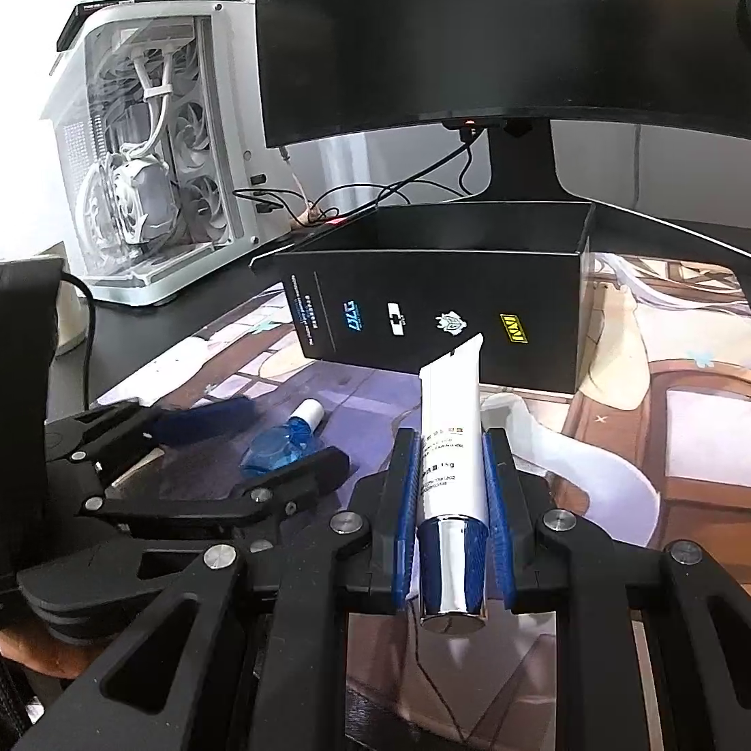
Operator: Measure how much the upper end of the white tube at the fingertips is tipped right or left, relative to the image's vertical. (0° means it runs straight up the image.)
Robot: 1 deg left.
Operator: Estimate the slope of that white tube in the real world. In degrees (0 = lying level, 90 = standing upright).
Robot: 3 deg.
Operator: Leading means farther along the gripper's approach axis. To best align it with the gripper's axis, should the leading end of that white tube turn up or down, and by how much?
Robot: Turn it 17 deg down.
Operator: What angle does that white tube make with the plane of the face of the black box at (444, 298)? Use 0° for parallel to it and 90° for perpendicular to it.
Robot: 67 deg.
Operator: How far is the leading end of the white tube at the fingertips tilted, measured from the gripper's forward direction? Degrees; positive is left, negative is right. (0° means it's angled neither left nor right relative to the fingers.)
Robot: 1
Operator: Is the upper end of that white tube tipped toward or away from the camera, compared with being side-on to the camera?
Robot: Away from the camera.
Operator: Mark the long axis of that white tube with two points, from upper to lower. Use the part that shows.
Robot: (449, 335) and (455, 634)
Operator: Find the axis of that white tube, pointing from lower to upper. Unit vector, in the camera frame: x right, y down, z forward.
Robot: (0.13, -0.60, 0.79)
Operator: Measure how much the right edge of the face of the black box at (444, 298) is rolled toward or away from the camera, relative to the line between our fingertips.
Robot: 22 deg toward the camera.
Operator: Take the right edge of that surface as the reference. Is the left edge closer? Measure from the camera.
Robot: No.
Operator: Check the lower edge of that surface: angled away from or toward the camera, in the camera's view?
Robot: Away from the camera.
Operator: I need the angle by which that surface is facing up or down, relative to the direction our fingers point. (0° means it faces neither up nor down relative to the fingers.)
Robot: 16 deg down.
